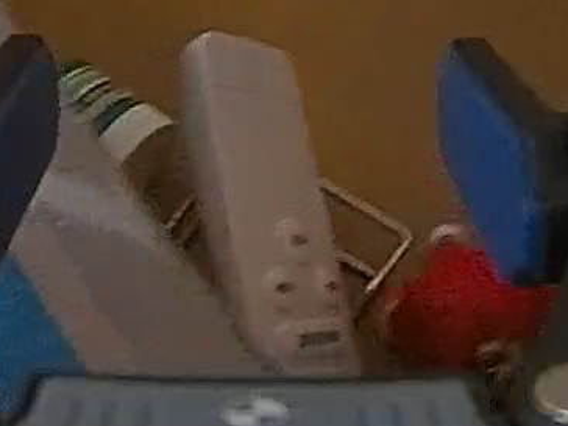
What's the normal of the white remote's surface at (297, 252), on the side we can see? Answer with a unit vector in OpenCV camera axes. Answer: x=0.56, y=-0.38, z=-0.74
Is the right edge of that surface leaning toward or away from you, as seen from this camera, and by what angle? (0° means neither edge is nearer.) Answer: Away by 37°.
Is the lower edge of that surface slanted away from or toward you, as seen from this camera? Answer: Toward.
